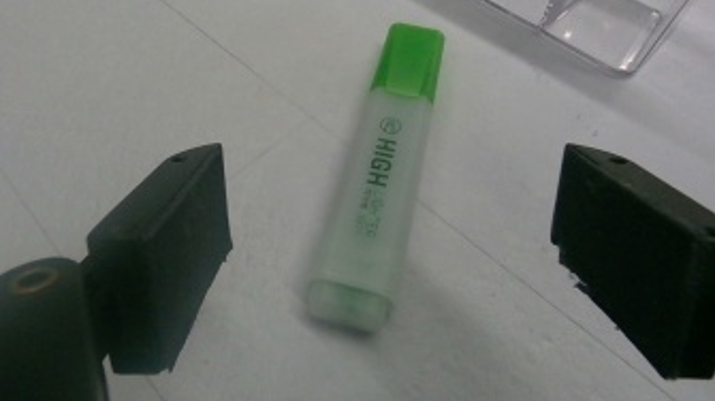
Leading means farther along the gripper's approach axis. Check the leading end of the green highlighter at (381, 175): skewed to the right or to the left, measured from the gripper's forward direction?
right

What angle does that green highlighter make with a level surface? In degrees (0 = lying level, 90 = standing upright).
1 deg

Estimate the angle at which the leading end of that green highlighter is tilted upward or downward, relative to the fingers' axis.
35 deg up

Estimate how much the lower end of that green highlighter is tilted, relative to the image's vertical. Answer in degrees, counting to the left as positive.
14

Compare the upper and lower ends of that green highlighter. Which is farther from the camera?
upper

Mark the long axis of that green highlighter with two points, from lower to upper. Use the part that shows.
(343, 328) and (418, 25)

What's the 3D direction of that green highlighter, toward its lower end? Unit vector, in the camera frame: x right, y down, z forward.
[-0.23, 0.84, -0.50]

